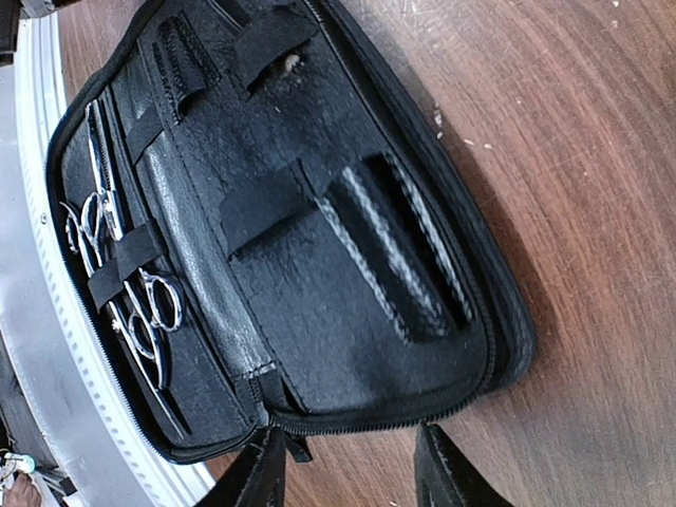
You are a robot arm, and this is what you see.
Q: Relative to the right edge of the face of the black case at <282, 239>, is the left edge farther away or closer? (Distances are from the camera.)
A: farther away
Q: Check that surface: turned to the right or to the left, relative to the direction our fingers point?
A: to the left
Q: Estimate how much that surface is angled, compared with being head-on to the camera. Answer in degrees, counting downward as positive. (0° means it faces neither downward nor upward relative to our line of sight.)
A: 9
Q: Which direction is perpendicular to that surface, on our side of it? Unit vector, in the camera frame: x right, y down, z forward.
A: [-0.44, 0.16, -0.88]
